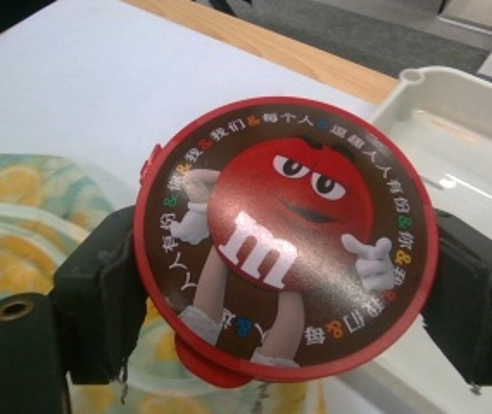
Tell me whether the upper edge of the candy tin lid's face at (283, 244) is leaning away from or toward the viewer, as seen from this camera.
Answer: Away.
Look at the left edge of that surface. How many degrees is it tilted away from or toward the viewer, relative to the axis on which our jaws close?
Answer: 1 degree toward.
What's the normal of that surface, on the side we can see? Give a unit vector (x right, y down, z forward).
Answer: x=0.03, y=-0.37, z=-0.93
